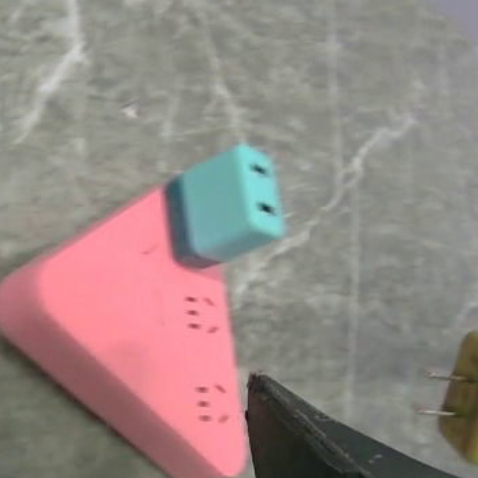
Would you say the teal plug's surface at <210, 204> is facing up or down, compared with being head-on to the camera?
Up
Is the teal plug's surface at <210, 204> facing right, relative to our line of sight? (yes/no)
No
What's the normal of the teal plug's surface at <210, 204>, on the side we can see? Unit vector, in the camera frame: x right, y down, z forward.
(-0.56, -0.17, -0.81)
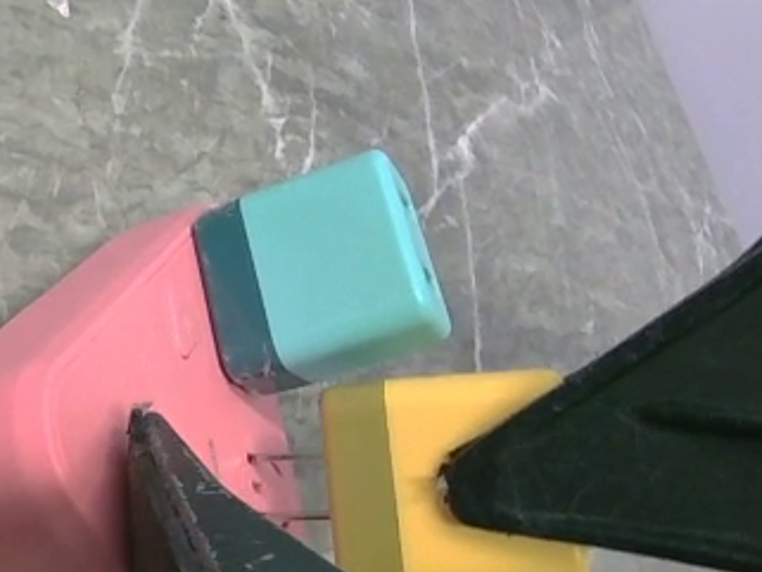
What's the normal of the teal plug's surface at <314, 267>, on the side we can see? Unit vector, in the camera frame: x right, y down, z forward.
(-0.14, -0.25, -0.96)
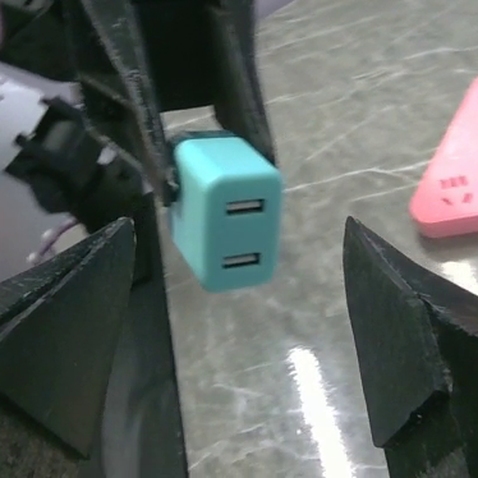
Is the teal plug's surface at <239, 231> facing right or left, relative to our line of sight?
Right
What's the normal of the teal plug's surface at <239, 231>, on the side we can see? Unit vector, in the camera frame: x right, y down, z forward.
(0.28, 0.50, -0.82)
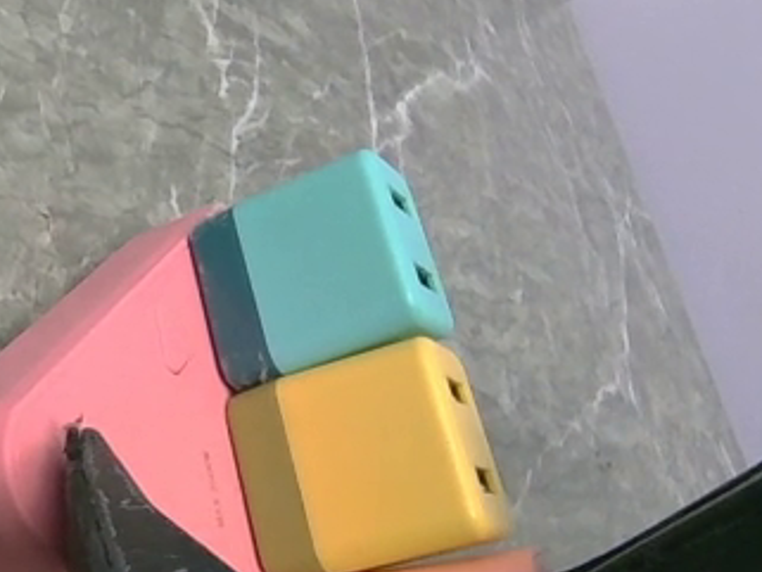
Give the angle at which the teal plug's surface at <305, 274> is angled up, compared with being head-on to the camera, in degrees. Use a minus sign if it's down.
15
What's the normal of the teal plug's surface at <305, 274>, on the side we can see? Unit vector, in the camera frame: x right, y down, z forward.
(-0.25, -0.24, -0.94)
